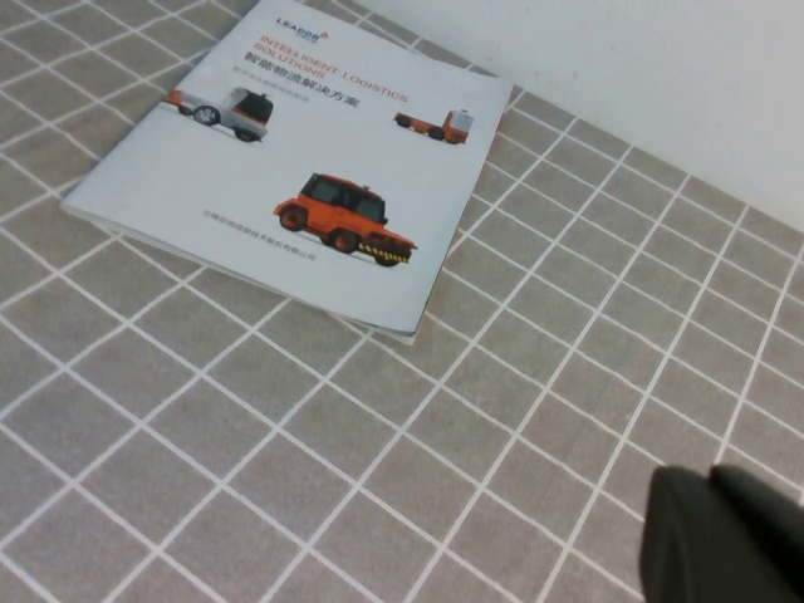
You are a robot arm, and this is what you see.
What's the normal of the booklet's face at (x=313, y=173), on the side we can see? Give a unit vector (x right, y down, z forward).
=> x=0.23, y=-0.65, z=-0.73
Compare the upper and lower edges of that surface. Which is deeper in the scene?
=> The upper edge.
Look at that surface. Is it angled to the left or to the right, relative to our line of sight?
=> To the right.
